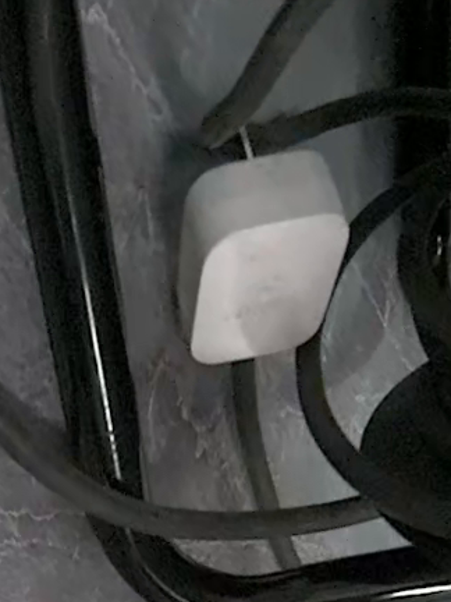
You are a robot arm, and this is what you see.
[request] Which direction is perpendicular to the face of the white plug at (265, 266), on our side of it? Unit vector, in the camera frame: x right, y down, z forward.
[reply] (0.24, 0.73, -0.64)
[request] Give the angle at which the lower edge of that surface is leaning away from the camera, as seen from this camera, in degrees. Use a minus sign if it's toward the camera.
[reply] 48
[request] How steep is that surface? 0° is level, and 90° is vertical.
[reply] 59 deg
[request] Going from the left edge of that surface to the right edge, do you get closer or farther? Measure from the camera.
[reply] farther
